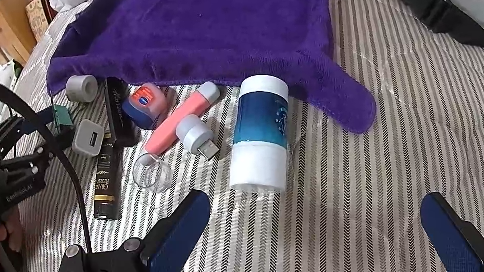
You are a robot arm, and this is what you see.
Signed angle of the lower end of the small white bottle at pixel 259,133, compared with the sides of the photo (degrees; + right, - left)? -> -3
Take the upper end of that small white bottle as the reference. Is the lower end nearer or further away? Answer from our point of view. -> Nearer.
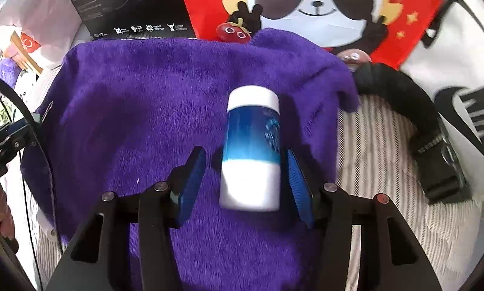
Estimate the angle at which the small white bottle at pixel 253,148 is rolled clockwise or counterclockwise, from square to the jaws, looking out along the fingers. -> Clockwise by 4 degrees.
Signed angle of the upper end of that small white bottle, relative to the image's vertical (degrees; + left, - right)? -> -2
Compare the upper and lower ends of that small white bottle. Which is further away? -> Upper.
